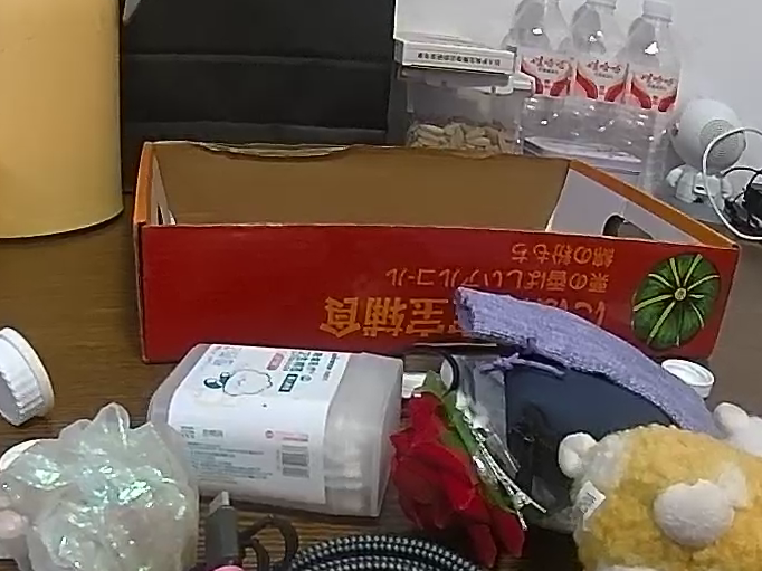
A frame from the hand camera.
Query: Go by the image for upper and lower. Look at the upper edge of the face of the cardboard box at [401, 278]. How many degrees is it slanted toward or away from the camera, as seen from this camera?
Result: 23° toward the camera
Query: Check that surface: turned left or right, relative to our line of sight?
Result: right
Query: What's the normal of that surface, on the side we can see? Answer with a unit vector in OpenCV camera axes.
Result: [0.23, 0.39, -0.89]
